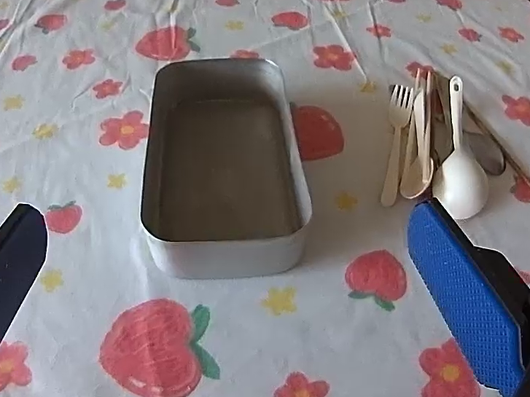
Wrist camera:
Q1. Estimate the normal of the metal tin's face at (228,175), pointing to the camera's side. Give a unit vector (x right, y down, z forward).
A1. x=0.05, y=-0.59, z=-0.80

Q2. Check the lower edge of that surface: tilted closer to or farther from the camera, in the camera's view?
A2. closer

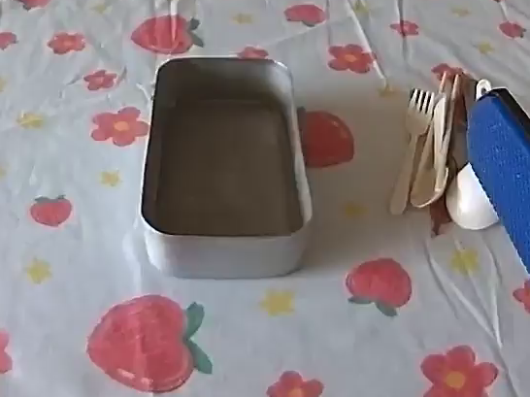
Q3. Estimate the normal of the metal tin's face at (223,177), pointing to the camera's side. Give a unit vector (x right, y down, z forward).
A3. x=0.07, y=-0.64, z=-0.77

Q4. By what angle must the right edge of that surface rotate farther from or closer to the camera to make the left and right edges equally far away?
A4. turn it 2° closer to the camera

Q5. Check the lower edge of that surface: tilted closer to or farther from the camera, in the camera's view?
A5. closer

